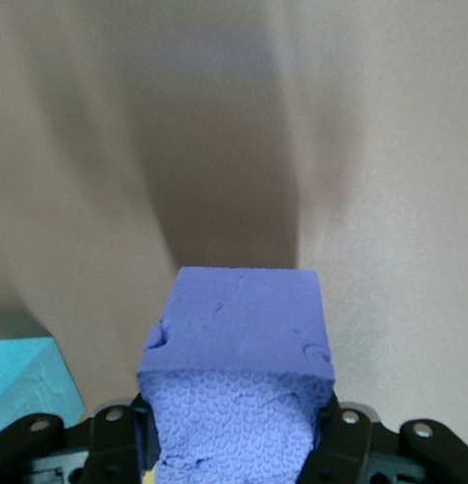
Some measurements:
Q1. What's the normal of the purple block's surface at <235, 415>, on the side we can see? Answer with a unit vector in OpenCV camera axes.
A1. (-0.11, 0.36, -0.93)

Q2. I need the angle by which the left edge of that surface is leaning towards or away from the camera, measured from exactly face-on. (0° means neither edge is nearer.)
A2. 7 degrees away

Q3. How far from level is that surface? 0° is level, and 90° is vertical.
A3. 4 degrees

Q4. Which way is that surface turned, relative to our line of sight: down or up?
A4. Down

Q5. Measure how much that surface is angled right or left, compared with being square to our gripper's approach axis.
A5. 2 degrees left

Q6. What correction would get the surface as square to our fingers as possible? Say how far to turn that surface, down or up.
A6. Turn it 16 degrees up

